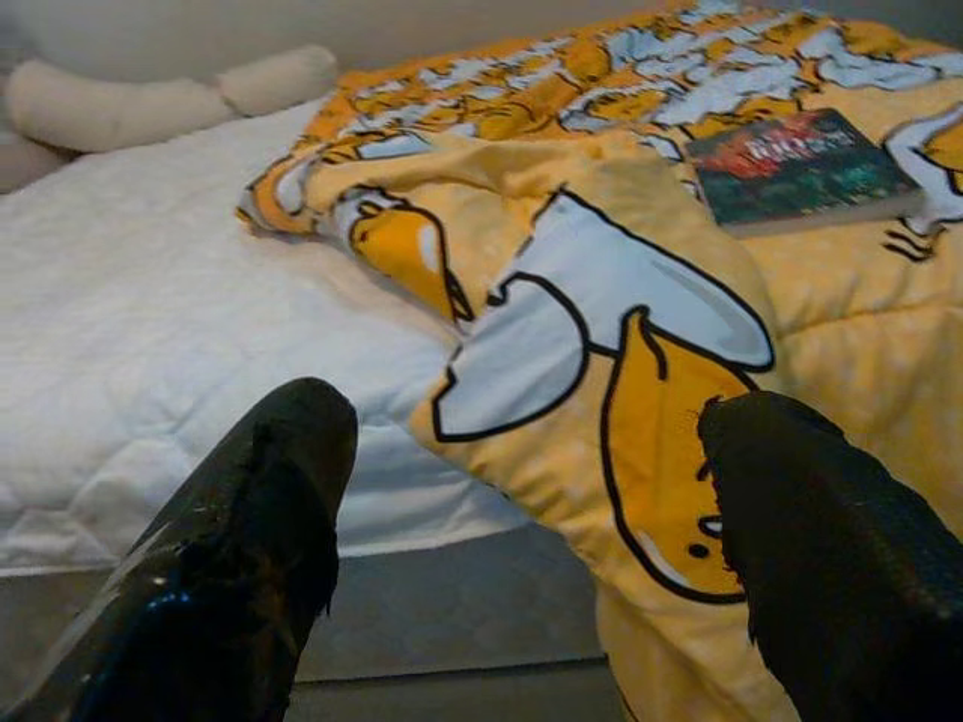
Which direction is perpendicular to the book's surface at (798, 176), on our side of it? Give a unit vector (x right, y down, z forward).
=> x=-0.28, y=-0.77, z=-0.58
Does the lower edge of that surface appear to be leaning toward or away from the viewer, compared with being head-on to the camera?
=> Toward
